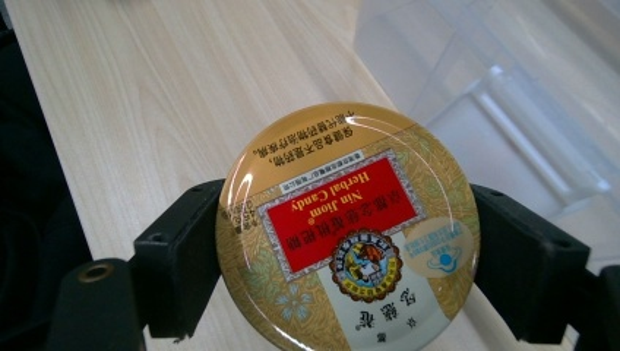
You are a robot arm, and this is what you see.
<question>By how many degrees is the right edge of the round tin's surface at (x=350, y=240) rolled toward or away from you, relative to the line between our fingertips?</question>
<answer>0°</answer>
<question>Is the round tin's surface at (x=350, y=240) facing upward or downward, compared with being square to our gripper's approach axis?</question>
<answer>up</answer>
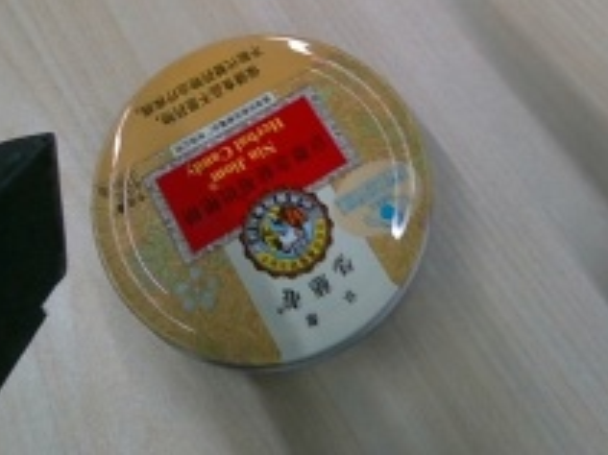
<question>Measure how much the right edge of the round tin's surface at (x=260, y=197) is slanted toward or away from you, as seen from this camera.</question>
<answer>7° toward</answer>
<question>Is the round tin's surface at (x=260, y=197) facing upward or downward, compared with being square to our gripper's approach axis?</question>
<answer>up</answer>
